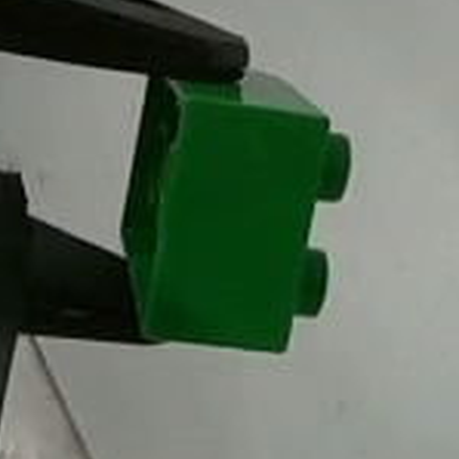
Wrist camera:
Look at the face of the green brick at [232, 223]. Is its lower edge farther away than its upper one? yes
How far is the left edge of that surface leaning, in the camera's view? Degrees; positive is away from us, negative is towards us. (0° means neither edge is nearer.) -5
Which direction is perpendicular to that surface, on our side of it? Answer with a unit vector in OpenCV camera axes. (0.09, 0.21, -0.97)
